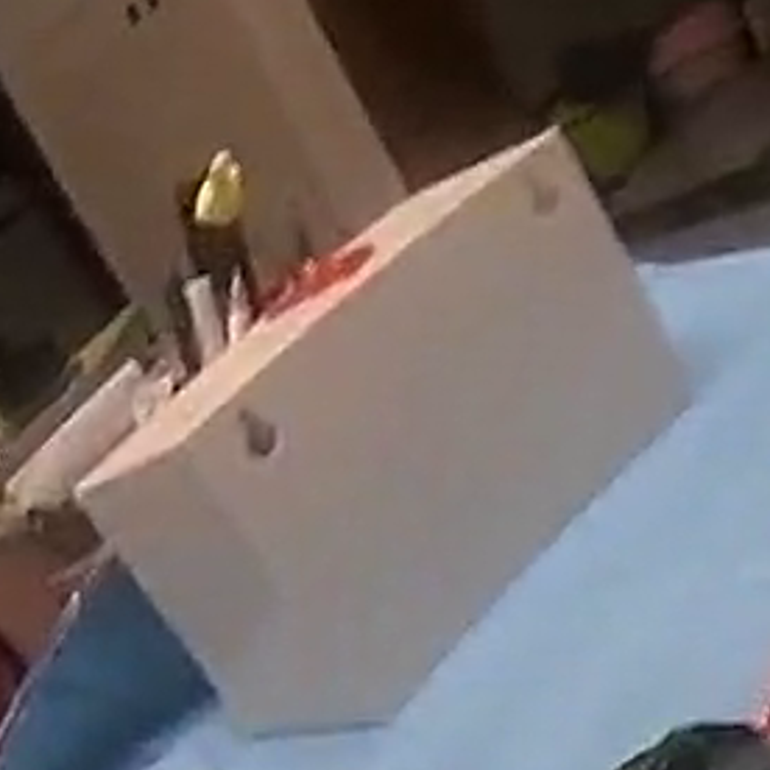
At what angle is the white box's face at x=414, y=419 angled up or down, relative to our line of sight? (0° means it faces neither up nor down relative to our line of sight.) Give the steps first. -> Normal (right, down, forward): x=0.52, y=-0.16, z=-0.84
Result: 10 degrees up
